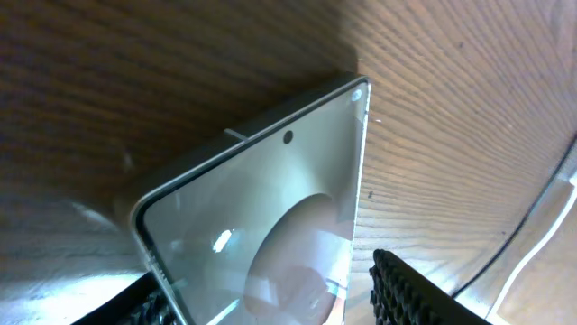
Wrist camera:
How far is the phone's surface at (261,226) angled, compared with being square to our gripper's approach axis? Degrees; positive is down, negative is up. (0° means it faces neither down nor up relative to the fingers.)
2
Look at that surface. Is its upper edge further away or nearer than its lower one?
nearer
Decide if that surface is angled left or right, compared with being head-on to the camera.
right
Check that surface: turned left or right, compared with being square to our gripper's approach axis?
right
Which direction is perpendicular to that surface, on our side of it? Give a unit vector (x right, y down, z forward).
x=0.65, y=0.37, z=-0.67
